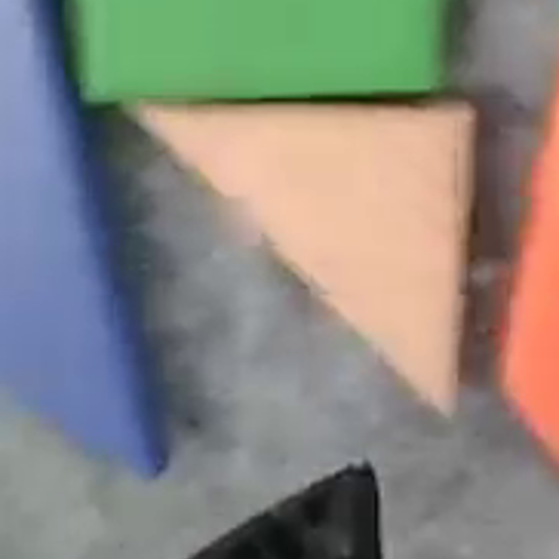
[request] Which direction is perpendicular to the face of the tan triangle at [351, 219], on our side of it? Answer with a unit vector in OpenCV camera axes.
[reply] x=-0.07, y=0.36, z=-0.93
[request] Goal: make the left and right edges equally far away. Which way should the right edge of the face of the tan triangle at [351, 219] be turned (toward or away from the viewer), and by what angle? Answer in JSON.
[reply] {"turn": "away", "degrees": 1}
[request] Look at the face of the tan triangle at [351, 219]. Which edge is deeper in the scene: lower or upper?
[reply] Lower
